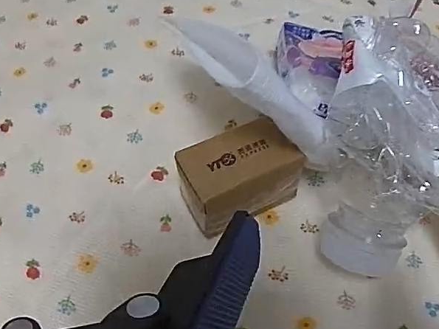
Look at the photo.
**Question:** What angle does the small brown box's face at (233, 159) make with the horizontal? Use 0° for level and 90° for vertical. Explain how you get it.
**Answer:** Normal (right, down, forward): x=0.02, y=-0.52, z=-0.85
Up: x=0.02, y=-0.57, z=-0.82
Result: 3°

